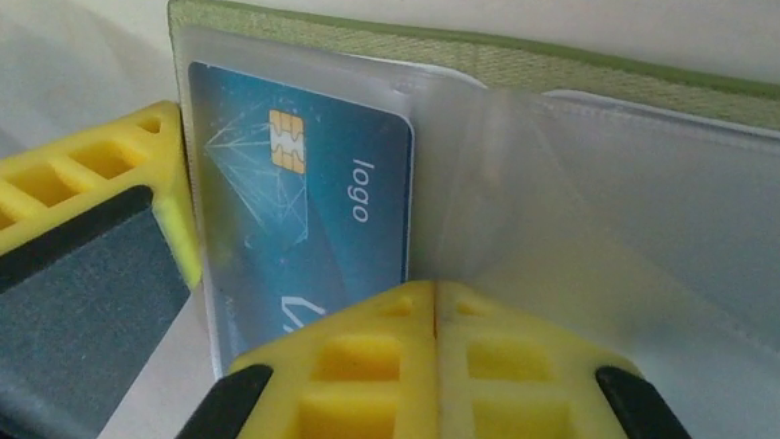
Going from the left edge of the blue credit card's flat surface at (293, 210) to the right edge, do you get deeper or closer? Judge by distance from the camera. Closer.
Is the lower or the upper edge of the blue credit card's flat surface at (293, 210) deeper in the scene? The lower edge.
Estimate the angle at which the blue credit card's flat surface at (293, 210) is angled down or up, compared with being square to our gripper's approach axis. Up by 8°.
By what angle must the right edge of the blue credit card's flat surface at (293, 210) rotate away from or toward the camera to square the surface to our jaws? Turn it away from the camera by 25°.
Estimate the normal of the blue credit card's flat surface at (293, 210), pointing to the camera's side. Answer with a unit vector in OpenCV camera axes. [-0.49, 0.44, -0.75]
